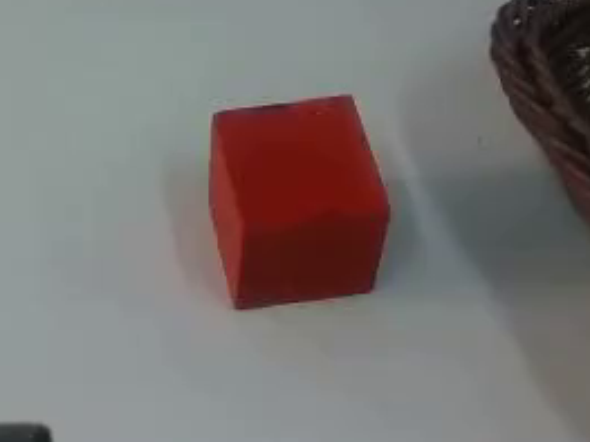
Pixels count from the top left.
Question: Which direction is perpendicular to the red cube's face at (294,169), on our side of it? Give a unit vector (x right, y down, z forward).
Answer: (0.08, -0.59, -0.81)

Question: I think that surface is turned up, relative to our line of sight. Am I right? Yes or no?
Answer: yes

